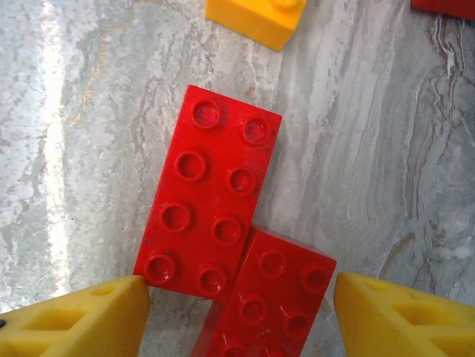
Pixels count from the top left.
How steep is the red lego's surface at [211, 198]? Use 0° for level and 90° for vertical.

4 degrees.

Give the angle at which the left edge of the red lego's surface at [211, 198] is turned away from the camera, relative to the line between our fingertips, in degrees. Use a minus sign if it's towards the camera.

-6

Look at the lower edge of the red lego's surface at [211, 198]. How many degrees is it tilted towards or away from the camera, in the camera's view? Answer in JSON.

{"direction": "away", "degrees": 7}

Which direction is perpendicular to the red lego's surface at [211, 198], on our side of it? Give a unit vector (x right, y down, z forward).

(0.10, 0.04, -0.99)

